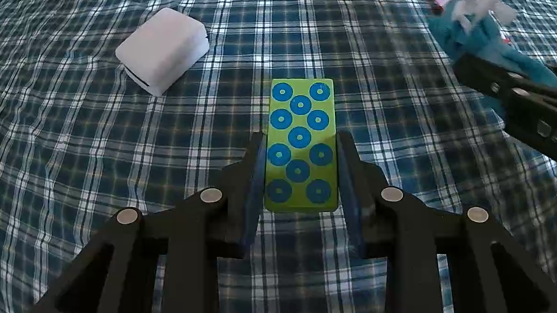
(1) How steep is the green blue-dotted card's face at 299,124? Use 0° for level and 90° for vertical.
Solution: 8 degrees.
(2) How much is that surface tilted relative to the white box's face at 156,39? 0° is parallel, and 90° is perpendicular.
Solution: 7 degrees.
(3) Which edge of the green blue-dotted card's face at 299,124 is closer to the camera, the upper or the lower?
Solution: Lower.
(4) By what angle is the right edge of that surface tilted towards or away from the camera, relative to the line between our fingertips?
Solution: Away by 1 degree.
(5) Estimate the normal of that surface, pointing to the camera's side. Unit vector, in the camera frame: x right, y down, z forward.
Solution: (-0.06, -0.26, -0.96)
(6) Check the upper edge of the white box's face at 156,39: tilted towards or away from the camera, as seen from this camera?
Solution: Away.
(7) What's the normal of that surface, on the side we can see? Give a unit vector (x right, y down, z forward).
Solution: (0.06, -0.31, -0.95)
